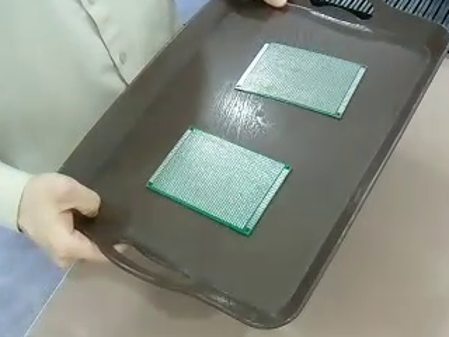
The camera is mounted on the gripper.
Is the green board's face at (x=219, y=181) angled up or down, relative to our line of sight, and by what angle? up by 34°
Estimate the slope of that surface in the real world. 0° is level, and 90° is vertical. 4°
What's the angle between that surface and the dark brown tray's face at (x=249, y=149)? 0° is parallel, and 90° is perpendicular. 1°
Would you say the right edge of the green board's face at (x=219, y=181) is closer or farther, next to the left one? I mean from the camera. closer
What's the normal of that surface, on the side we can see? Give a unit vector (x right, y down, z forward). x=-0.22, y=-0.57, z=-0.79
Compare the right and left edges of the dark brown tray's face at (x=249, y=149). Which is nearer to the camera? right
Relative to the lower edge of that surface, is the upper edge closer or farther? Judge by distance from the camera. farther
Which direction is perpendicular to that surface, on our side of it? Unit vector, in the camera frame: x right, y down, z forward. x=-0.23, y=-0.56, z=-0.79
